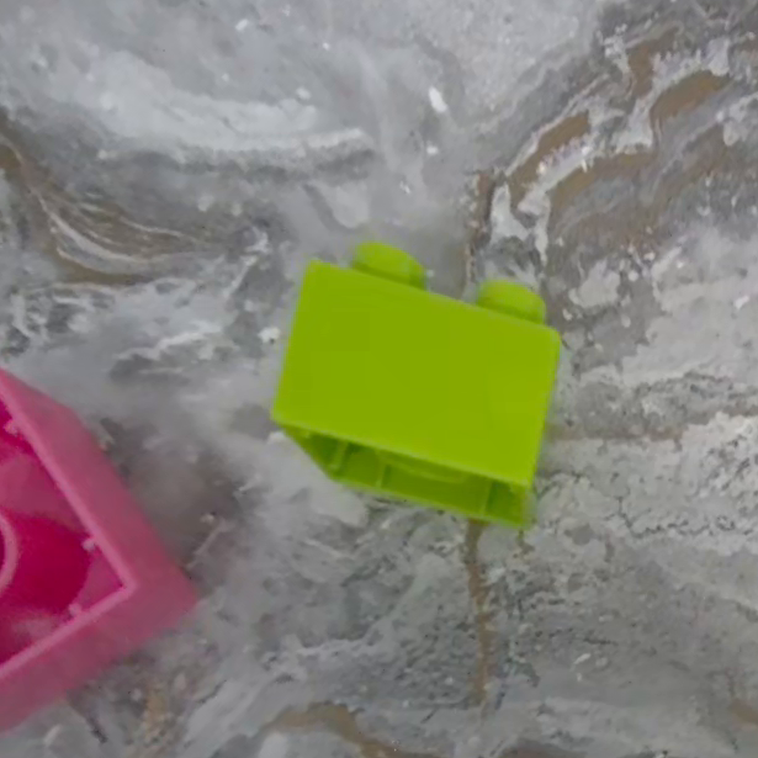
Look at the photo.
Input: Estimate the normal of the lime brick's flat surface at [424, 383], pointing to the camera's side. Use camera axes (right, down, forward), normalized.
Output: (-0.16, -0.32, -0.93)
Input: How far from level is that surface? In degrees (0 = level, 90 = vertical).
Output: 0 deg
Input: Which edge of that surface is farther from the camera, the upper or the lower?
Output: upper
